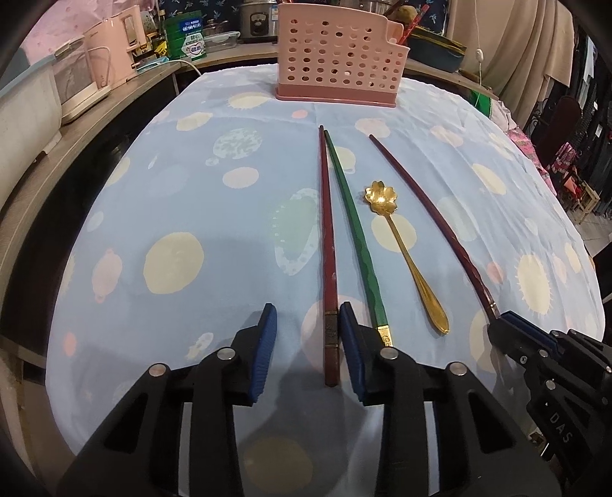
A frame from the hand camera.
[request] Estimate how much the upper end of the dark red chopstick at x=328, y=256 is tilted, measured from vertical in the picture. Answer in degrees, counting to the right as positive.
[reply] -2
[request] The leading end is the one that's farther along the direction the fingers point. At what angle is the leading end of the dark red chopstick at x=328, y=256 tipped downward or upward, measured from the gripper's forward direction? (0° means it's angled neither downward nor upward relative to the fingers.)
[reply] 41° up
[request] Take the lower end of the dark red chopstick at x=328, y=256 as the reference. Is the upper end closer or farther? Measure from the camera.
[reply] Farther
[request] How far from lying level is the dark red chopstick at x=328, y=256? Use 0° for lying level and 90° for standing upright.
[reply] 1°
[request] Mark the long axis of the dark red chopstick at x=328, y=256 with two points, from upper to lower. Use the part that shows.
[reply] x=321, y=125 and x=331, y=386
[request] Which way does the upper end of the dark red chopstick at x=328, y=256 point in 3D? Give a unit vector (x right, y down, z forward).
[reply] x=0.02, y=-0.84, z=0.55
